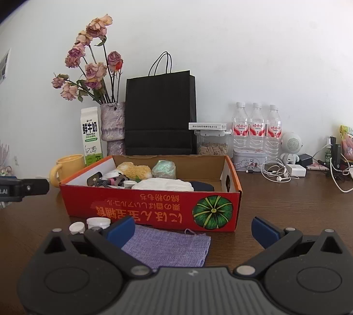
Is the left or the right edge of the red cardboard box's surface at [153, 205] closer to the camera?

Right.

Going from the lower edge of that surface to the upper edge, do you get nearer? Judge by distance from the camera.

Yes.

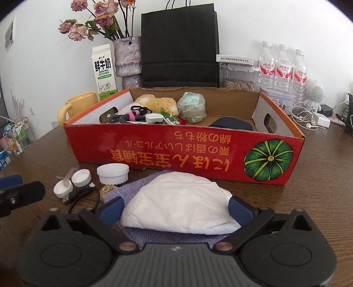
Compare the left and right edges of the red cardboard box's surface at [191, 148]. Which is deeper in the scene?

Left.

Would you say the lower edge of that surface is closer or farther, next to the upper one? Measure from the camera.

Farther.

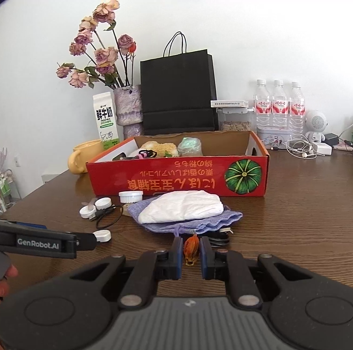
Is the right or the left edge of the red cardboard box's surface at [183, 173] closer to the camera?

Right.

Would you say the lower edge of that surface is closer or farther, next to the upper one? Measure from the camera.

Farther.

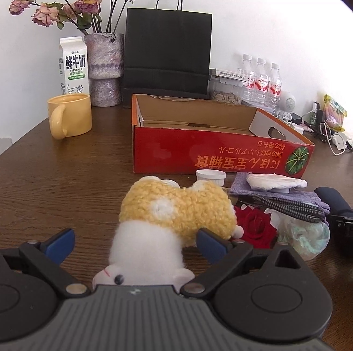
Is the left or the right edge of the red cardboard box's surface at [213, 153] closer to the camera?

Left.

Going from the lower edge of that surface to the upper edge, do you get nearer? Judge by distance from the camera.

Yes.

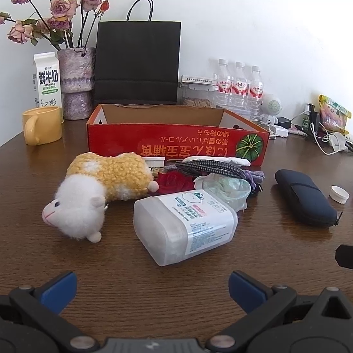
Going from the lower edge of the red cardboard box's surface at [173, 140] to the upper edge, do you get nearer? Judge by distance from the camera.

Yes.

